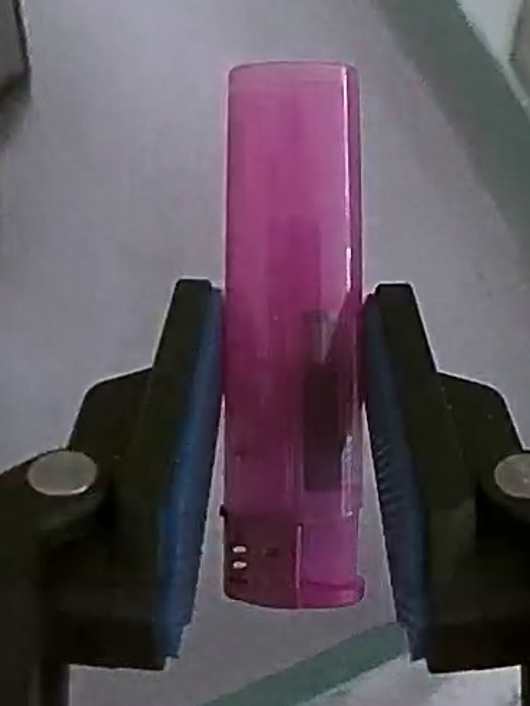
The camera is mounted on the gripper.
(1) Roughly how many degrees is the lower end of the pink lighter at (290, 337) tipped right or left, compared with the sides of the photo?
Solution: 1 degree left
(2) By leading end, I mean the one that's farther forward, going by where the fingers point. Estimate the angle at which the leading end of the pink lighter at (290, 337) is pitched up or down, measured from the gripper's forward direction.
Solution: 66 degrees up
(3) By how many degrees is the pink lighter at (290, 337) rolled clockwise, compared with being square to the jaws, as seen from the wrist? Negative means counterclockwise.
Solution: 1
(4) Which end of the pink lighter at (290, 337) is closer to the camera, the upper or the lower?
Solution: upper
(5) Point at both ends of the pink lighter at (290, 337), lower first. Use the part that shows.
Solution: (283, 609) and (296, 62)
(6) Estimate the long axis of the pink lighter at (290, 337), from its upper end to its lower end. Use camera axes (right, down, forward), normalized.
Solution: x=-0.02, y=0.99, z=0.15
